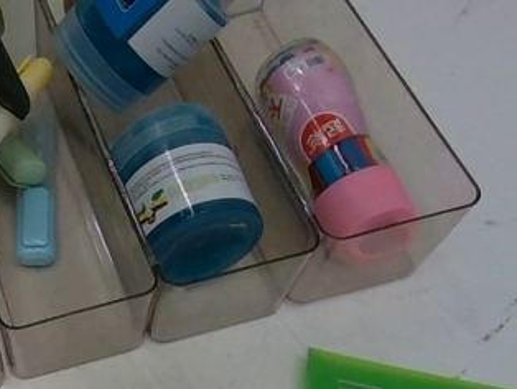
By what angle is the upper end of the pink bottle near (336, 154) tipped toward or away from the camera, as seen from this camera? away by 33°
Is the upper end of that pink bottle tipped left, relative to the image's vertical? yep
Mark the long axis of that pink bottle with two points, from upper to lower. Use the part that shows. (284, 47) and (387, 258)
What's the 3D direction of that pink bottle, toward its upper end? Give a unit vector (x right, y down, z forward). [-0.34, -0.77, 0.54]
